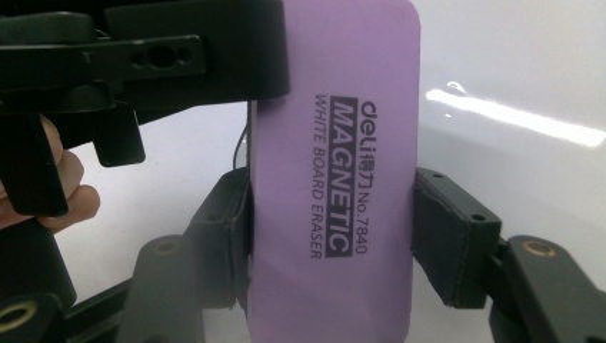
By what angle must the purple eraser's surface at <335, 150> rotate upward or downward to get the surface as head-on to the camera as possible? 0 degrees
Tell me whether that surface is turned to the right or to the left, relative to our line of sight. right
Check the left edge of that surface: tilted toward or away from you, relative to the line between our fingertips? toward
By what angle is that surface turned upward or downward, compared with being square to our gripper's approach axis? 14 degrees up
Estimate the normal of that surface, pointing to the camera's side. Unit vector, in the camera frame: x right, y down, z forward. (0.22, 0.06, -0.97)
